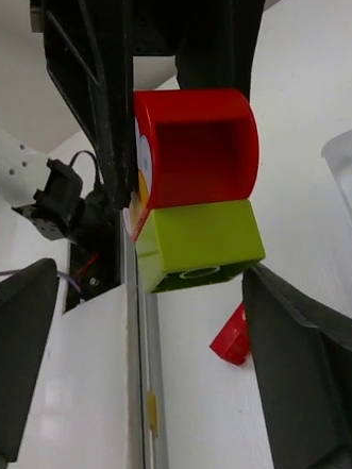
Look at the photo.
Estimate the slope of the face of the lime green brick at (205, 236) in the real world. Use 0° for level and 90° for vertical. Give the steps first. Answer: Normal (right, down, forward): x=0.20, y=-0.30, z=-0.93
Up: x=-0.59, y=-0.44, z=-0.68
Result: 50 degrees
